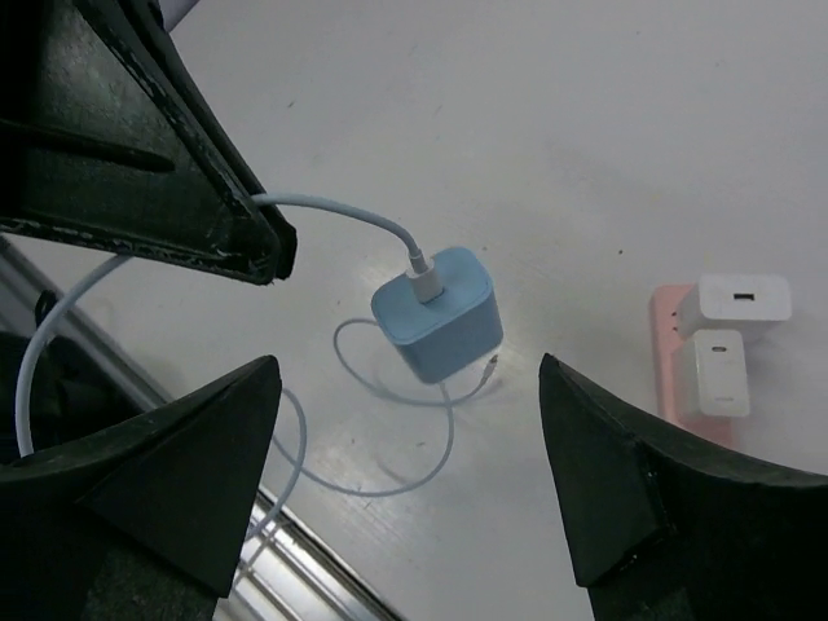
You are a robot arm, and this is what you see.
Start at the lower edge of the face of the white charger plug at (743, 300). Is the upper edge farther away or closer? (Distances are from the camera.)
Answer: Farther away
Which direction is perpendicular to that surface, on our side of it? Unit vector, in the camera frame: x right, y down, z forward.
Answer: x=-0.20, y=-0.32, z=-0.92
